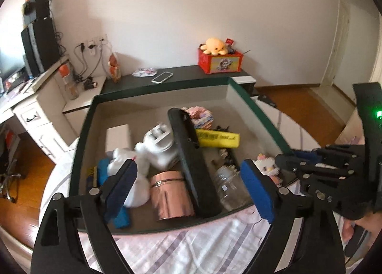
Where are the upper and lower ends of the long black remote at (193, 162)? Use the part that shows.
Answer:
(176, 107) and (211, 217)
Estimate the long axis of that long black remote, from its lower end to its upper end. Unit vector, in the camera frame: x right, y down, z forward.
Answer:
[-0.28, -0.84, 0.46]
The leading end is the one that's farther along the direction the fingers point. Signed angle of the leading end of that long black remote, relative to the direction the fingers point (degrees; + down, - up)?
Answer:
-39
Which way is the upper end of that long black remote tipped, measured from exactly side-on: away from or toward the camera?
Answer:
away
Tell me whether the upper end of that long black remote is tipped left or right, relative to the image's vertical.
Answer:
left
